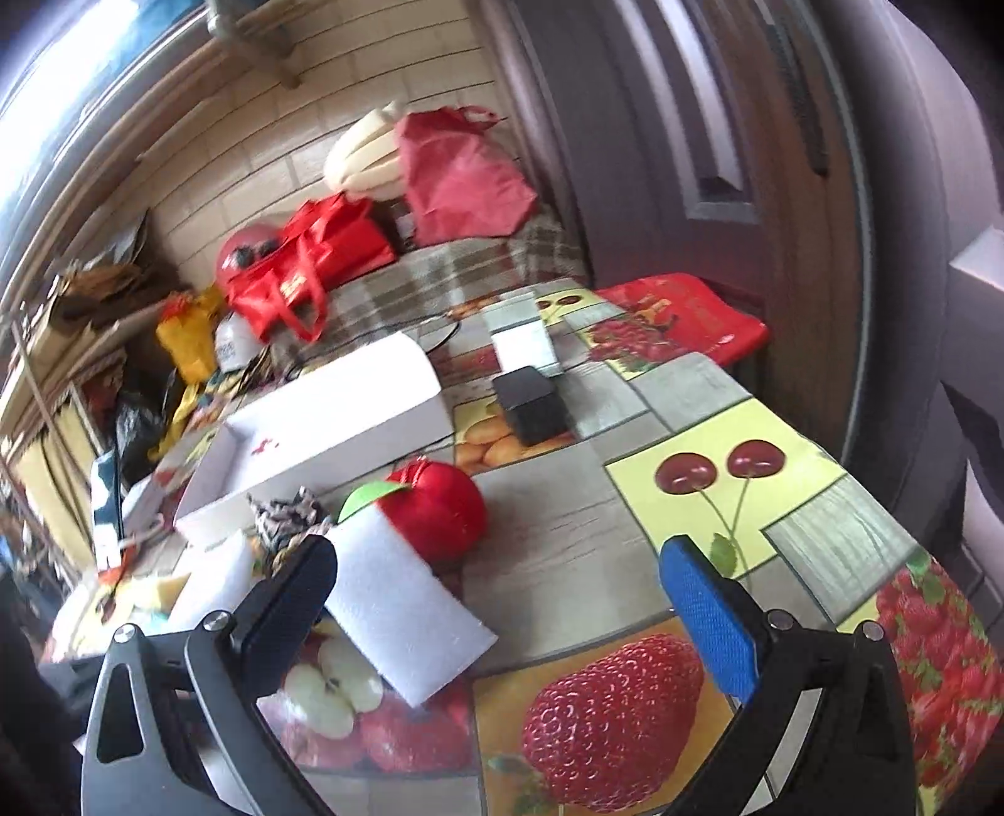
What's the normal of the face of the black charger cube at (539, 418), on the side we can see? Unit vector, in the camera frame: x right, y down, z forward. x=0.24, y=0.36, z=-0.90
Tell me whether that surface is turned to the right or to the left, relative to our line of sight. Right.
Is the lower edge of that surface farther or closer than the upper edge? Farther.
